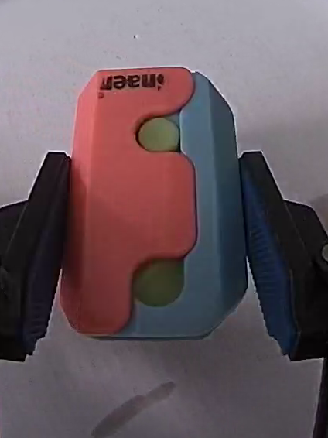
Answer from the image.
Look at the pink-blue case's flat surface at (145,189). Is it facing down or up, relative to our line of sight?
Up
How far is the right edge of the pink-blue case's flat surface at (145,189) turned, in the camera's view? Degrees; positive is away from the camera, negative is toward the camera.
-2
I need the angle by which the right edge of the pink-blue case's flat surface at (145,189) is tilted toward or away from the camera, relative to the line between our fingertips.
Toward by 2°
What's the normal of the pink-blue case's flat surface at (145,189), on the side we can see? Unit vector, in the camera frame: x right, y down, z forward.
[0.00, -0.31, -0.95]
